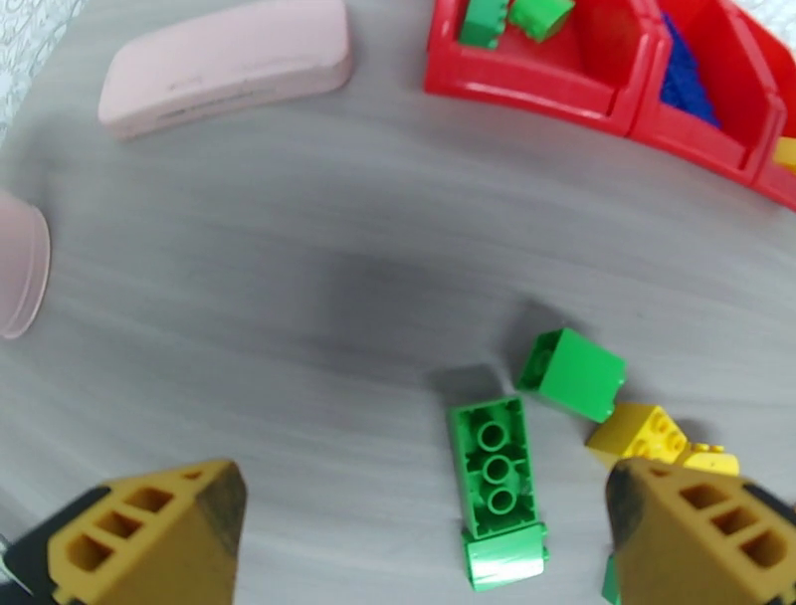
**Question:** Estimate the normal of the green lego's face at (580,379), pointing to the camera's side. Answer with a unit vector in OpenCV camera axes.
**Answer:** x=0.06, y=-0.16, z=-0.99

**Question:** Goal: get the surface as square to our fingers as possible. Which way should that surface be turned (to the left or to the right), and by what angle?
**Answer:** turn it left by 7°

